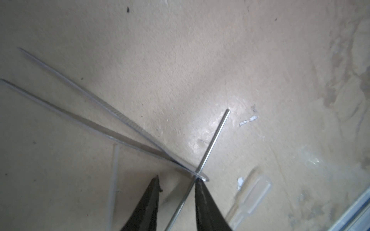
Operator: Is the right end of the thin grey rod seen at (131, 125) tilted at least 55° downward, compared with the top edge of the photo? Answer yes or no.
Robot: no
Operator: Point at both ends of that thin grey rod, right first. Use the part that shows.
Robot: (208, 180) and (20, 45)
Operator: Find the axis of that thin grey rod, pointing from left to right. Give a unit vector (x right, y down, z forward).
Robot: [0.77, 0.59, 0.25]
